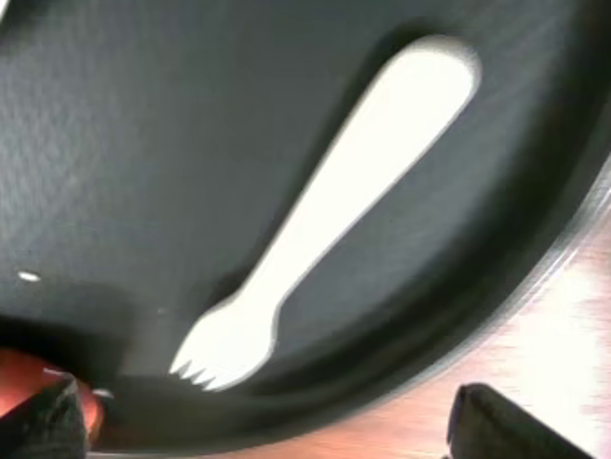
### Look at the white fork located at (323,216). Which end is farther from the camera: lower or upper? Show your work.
Ends: lower (191,388); upper (458,41)
Axis, upper to lower (right, down, forward): x=-0.52, y=0.69, z=0.50
Result: Lower.

